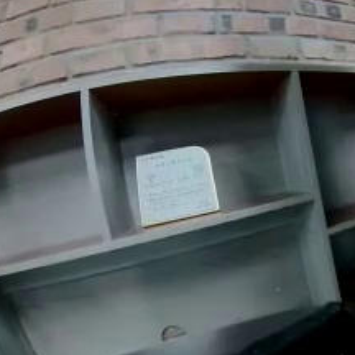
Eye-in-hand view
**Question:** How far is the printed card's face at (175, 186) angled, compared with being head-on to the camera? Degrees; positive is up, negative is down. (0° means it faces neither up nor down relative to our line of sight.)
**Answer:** 19

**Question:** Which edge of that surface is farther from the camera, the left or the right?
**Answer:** the left edge

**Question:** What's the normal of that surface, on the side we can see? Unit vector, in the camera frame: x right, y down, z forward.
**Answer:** x=-0.23, y=-0.35, z=-0.91

